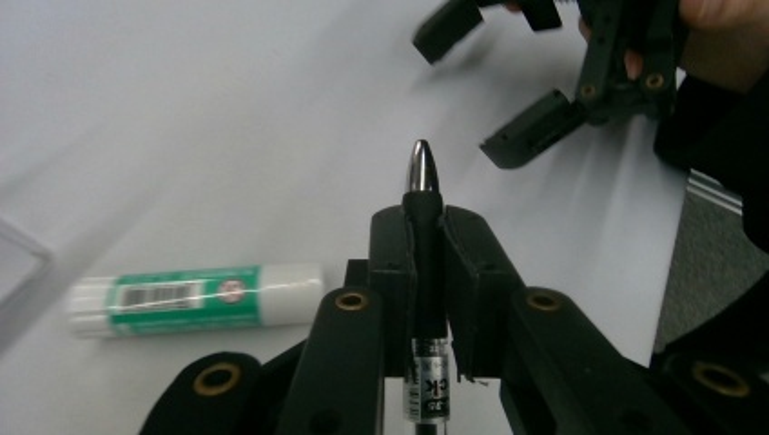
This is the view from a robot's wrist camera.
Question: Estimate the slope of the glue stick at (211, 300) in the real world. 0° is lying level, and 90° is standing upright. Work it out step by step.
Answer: Ends: left (70, 308); right (323, 293)
Axis, right to left (right, down, forward): x=-0.99, y=0.04, z=-0.12
Up: x=0.09, y=-0.48, z=-0.87
Result: 0°

